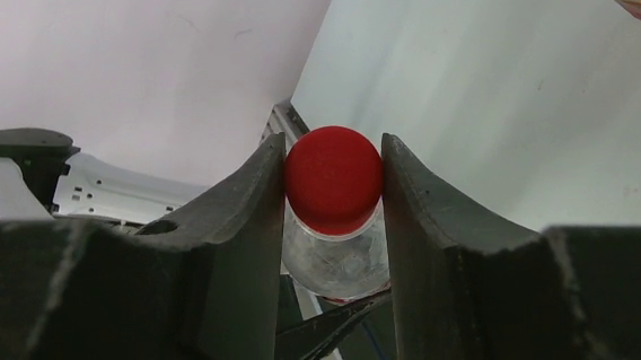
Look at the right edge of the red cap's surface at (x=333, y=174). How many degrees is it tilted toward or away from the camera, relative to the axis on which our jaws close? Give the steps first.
Normal (right, down, forward): x=-0.05, y=-0.15, z=-0.99
Line between the fingertips: x=1.00, y=0.00, z=-0.05
Result: 0 deg
